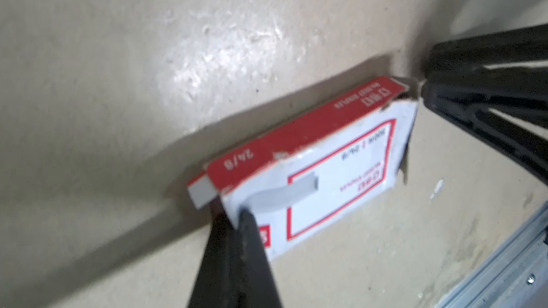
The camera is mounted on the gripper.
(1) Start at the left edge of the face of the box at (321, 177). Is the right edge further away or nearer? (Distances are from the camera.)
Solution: further away
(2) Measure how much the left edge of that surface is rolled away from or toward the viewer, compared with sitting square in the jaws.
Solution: toward the viewer by 26 degrees
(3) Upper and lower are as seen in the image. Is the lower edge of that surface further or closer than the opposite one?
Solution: further
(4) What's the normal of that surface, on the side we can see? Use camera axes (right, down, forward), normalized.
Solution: (0.54, 0.56, -0.63)
